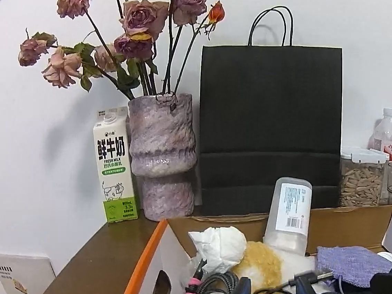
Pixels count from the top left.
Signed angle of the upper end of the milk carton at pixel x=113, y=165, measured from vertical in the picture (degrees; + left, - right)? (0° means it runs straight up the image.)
8
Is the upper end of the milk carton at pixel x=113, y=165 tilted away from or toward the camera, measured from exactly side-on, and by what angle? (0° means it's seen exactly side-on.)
6° toward
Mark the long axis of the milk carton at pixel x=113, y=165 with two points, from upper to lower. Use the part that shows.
x=107, y=109 and x=124, y=221
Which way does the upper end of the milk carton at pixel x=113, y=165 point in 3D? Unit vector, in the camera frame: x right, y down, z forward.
x=-0.10, y=-0.99, z=-0.09
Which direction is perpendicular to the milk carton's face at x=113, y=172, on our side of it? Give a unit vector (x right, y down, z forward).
x=0.09, y=0.08, z=-0.99
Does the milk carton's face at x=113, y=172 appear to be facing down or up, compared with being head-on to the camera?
Down
